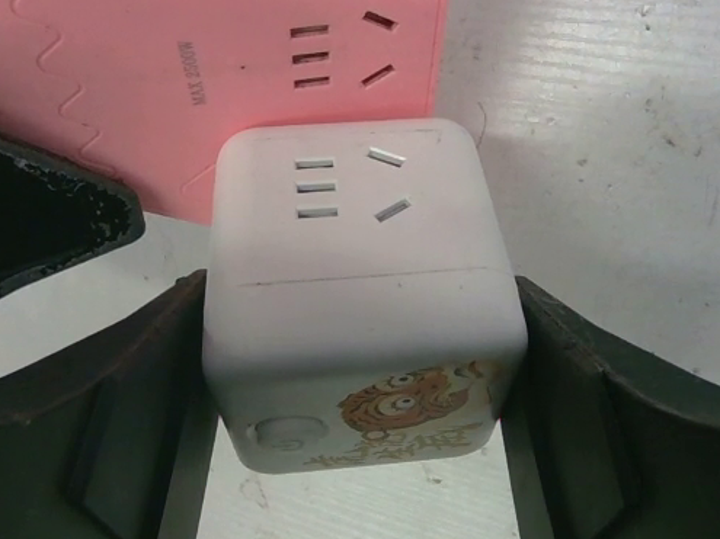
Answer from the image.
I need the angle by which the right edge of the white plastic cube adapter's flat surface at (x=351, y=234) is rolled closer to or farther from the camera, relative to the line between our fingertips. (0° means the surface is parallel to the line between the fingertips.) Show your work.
Normal (right, down, forward): [-0.01, -0.58, -0.82]
Line between the fingertips: [1.00, 0.00, -0.01]
Result: 0 degrees
